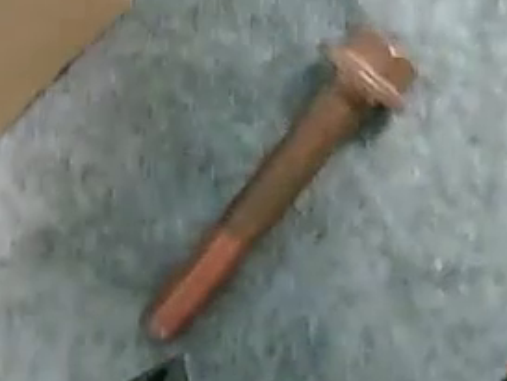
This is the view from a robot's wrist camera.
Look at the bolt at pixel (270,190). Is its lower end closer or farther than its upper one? farther
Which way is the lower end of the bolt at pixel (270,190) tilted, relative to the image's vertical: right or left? left
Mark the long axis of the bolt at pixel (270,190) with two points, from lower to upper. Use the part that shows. (150,334) and (394,41)
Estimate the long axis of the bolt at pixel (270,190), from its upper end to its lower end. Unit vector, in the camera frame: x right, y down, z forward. [-0.63, 0.76, 0.19]
